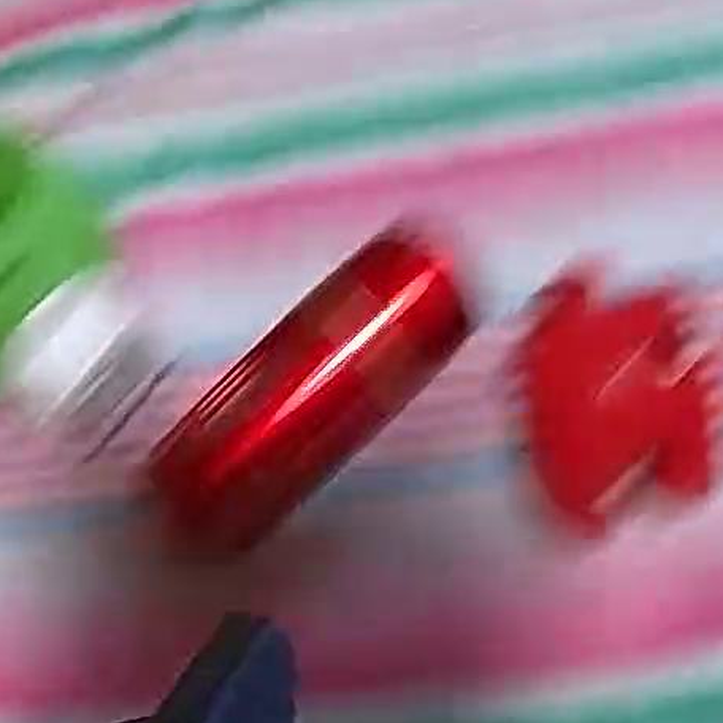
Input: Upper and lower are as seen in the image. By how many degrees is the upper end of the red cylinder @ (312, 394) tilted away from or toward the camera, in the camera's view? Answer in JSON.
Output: {"direction": "away", "degrees": 3}
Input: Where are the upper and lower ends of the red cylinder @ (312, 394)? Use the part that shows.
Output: (445, 257) and (182, 535)
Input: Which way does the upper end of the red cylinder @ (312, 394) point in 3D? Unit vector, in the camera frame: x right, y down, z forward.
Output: (0.69, -0.71, 0.10)
